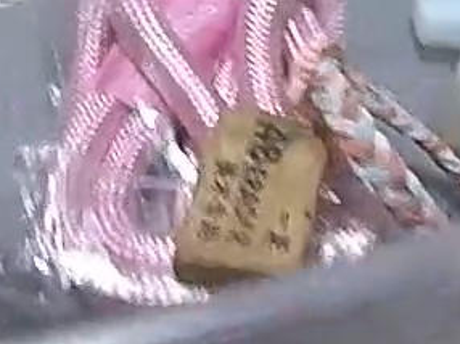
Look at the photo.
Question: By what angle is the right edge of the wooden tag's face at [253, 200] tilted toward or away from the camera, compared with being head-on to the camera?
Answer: Away by 5 degrees.

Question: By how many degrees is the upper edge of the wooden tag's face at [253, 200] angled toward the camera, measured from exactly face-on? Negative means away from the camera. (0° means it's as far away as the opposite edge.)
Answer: -36

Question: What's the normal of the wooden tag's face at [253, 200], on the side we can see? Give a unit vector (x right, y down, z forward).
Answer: [0.06, -0.61, -0.79]

